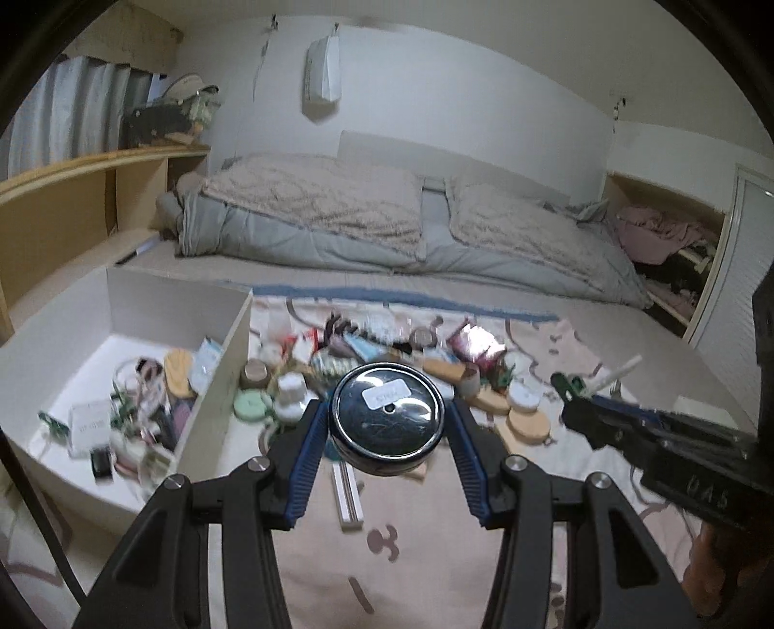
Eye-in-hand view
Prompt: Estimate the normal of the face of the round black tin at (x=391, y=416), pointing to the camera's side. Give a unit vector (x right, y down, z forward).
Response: [0.04, -0.75, -0.66]

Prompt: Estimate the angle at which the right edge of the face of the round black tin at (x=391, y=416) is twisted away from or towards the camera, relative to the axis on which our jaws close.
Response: 1° away.

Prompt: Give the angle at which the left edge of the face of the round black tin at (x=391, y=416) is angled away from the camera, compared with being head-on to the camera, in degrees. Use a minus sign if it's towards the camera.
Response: -3

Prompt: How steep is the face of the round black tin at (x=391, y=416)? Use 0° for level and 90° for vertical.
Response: 16°.

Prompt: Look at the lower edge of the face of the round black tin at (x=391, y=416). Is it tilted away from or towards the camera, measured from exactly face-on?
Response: Towards.

